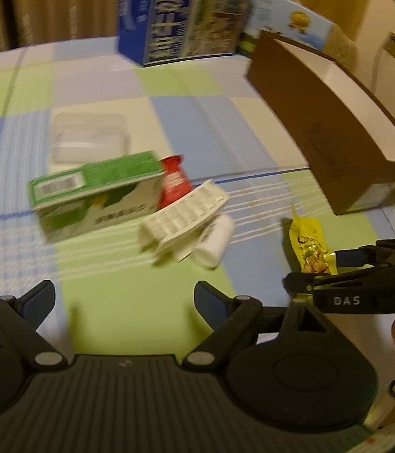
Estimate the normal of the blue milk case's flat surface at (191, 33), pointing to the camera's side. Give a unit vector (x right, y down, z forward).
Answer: [0.63, 0.75, -0.21]
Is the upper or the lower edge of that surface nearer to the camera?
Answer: the upper edge
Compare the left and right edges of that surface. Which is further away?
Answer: the right edge
